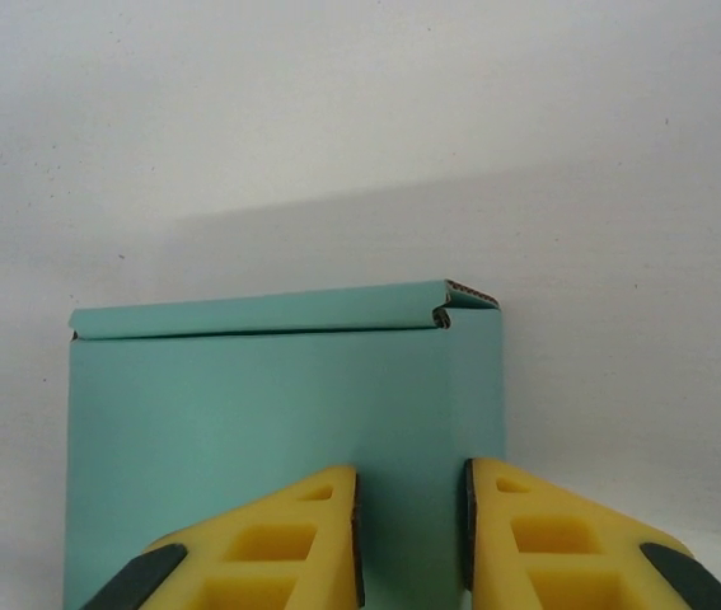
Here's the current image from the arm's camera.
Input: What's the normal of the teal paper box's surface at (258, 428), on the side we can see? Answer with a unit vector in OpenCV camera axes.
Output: [-0.48, -0.04, -0.88]
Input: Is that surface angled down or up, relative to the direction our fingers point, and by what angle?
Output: Up by 29°
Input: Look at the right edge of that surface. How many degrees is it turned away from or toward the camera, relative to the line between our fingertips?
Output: Toward by 23°
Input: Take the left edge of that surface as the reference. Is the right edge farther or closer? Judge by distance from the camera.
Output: Closer
